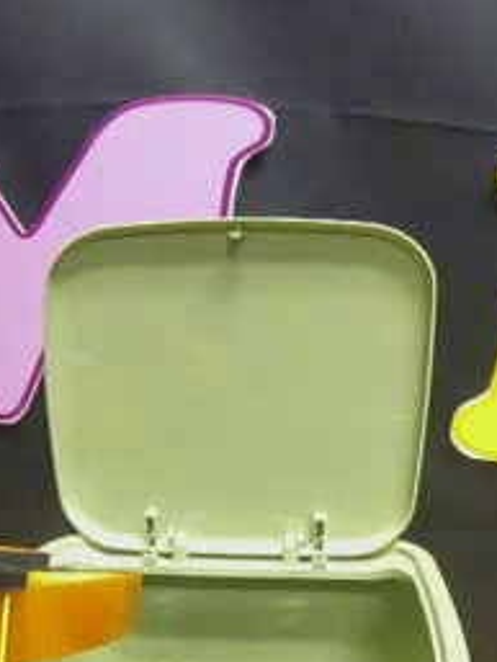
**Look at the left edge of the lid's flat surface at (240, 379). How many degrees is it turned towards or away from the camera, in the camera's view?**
7° away.

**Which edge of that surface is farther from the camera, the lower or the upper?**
Lower.

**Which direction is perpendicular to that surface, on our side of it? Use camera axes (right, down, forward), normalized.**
[-0.11, 0.10, -0.99]

